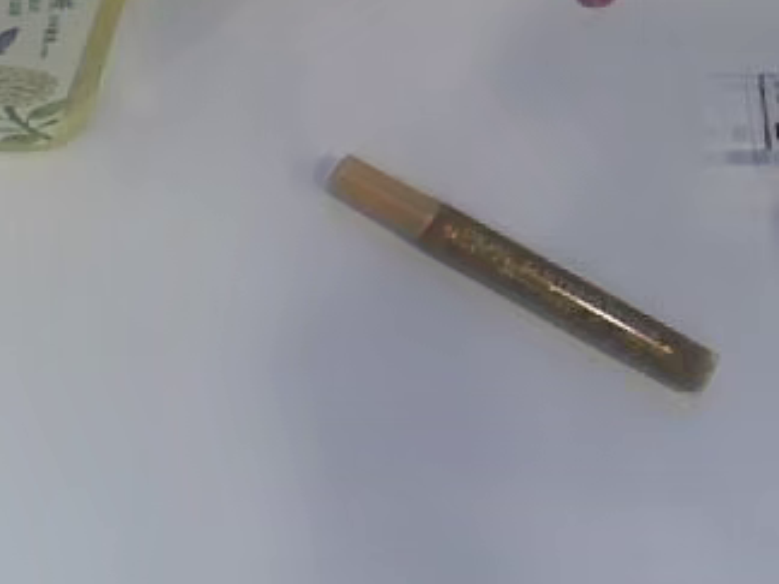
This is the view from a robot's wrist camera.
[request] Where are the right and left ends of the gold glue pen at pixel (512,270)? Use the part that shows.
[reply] (709,379) and (333,170)
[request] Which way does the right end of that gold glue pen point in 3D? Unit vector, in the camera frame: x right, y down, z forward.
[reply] [0.84, 0.51, 0.18]
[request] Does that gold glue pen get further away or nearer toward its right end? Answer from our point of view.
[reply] further away
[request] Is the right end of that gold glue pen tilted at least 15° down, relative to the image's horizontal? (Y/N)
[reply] Y
